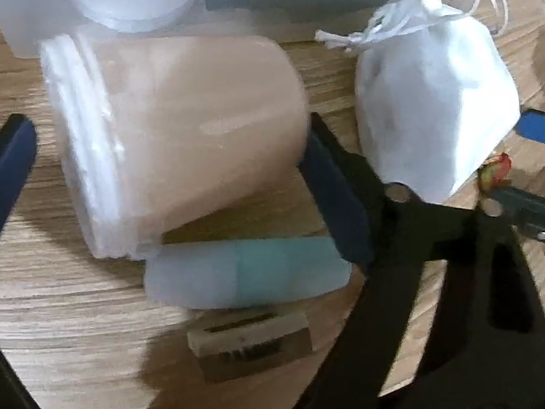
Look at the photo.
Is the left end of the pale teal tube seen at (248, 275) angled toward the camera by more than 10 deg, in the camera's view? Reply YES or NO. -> YES
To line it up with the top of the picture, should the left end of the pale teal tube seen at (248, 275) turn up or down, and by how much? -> turn it up by 4 deg
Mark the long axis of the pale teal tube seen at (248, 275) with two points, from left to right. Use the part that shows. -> (144, 275) and (350, 262)
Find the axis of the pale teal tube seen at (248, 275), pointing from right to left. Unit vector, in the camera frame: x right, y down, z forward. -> [-0.93, 0.01, -0.36]
